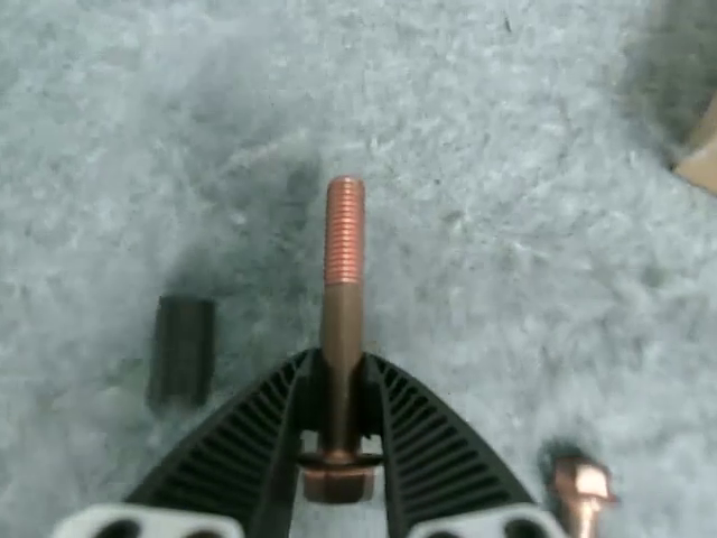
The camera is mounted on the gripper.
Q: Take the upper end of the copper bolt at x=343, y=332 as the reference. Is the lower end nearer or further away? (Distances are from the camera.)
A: Nearer.
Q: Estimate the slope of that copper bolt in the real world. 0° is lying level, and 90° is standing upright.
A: 3°.
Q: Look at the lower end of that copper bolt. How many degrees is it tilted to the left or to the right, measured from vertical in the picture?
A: Left by 1°.
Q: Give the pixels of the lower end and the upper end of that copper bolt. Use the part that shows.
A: x=339, y=502 and x=346, y=176
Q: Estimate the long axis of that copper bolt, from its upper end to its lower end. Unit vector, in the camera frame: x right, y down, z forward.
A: [-0.01, 0.94, -0.34]
